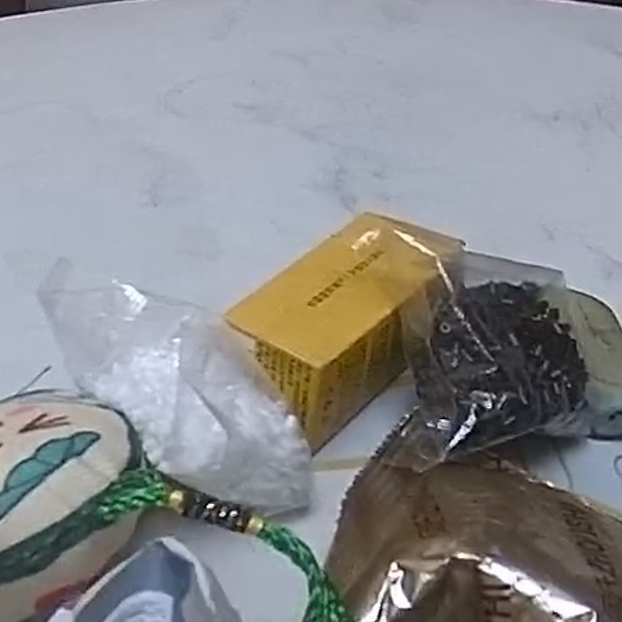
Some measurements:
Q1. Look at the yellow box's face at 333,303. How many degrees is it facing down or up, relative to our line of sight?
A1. 52 degrees up

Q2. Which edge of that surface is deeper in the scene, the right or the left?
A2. right

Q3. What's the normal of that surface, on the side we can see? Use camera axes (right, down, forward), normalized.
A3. x=0.10, y=-0.78, z=-0.61

